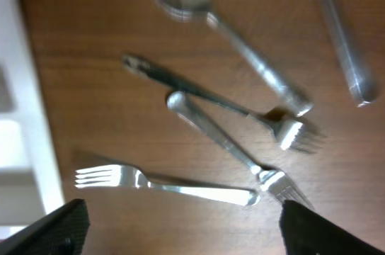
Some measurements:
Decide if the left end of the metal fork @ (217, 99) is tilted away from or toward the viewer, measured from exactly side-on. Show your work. Ends: left (122, 58); right (319, 144)
Axis, right to left (right, down, forward): (-0.91, -0.37, -0.21)
Result: toward the viewer
